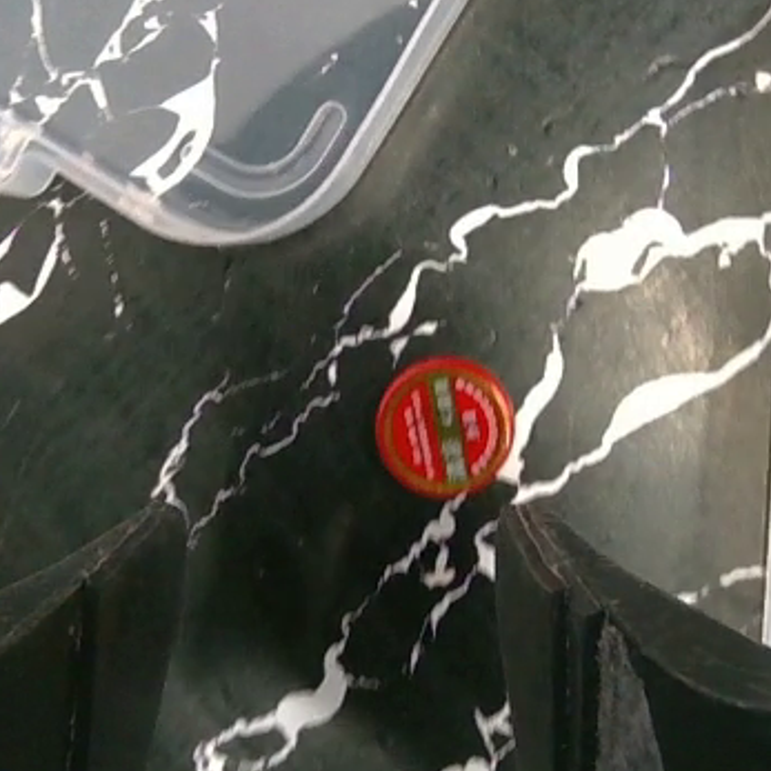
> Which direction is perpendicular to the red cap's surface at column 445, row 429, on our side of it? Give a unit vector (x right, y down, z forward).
x=-0.12, y=0.08, z=-0.99
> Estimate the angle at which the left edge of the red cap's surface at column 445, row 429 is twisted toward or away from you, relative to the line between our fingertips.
Away by 9 degrees.
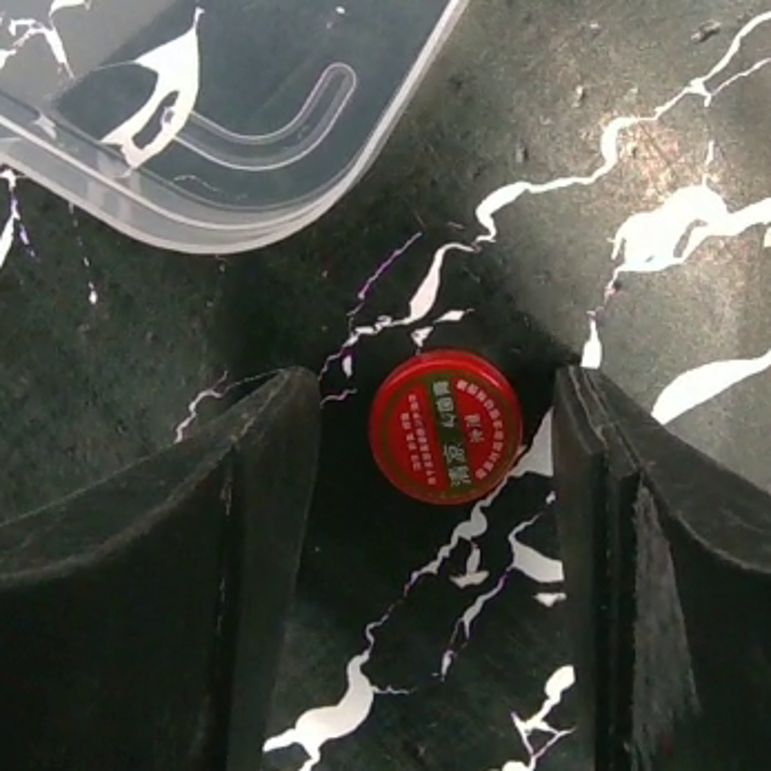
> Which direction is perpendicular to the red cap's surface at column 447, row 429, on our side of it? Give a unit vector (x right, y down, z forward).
x=-0.09, y=0.28, z=-0.95
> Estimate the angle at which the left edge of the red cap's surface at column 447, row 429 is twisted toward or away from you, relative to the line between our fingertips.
Away by 1 degree.
